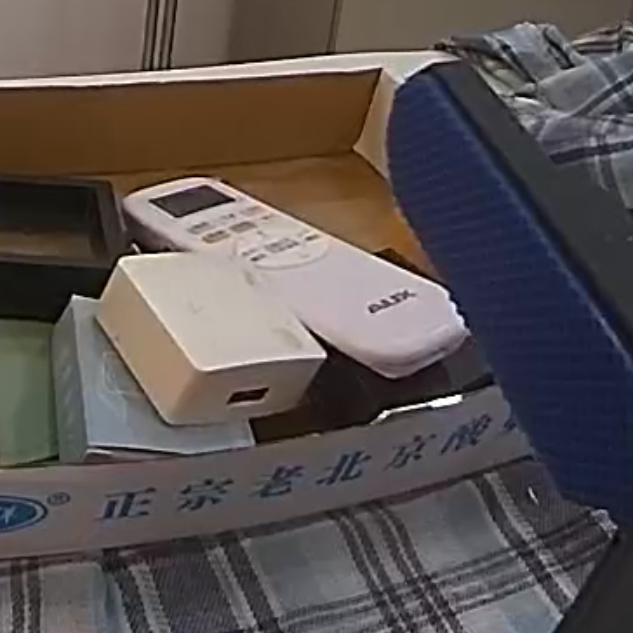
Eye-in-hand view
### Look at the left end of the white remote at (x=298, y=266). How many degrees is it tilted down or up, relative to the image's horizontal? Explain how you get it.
Ends: left (x=139, y=172); right (x=457, y=353)
Result: up by 30°

